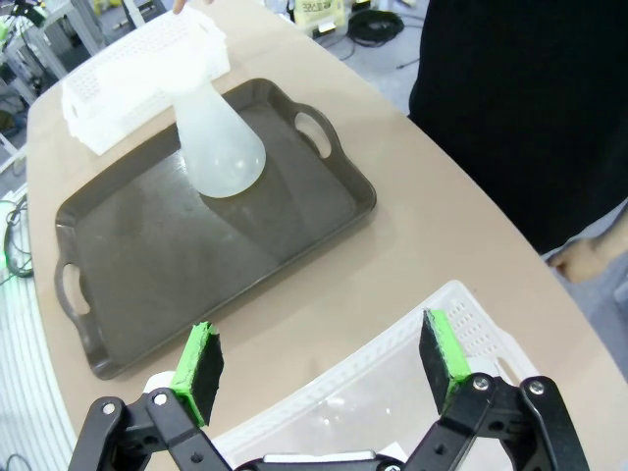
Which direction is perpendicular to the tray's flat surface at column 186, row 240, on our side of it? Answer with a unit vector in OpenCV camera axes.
(-0.12, -0.42, -0.90)
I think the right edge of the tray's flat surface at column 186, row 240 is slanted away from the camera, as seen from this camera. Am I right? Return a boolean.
False
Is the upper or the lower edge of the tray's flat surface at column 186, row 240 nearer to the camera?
The lower edge.
